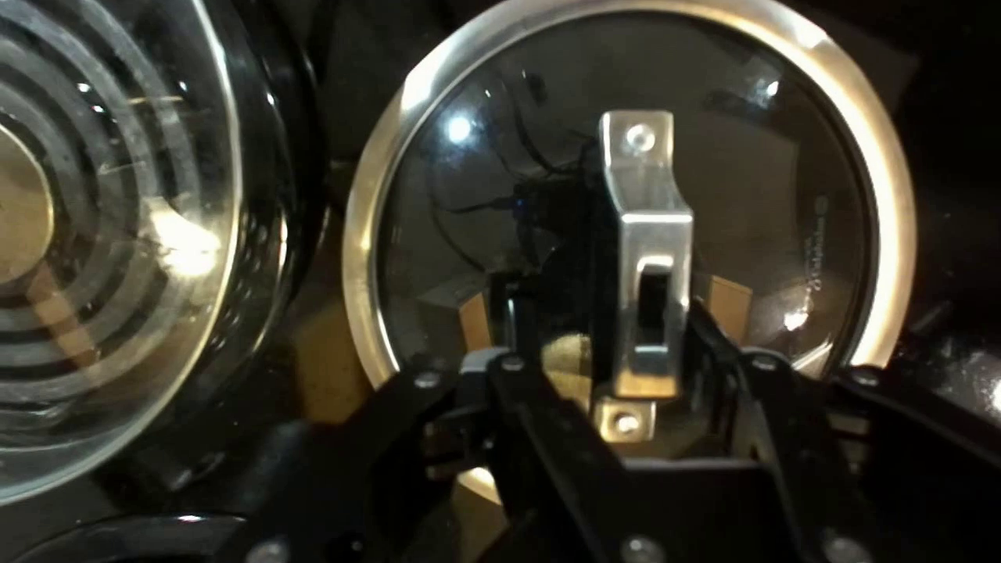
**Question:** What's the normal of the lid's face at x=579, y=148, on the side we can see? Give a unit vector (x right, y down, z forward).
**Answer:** [0.00, 0.24, -0.97]

